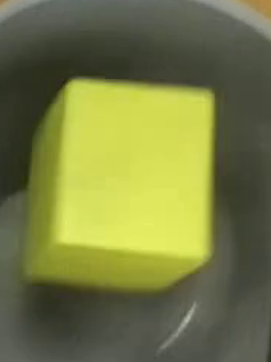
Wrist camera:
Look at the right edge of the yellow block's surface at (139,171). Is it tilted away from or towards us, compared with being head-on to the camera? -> away from us
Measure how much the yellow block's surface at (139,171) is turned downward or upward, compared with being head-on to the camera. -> 9 deg upward
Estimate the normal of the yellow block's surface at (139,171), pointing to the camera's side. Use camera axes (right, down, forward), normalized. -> [0.18, -0.15, -0.97]
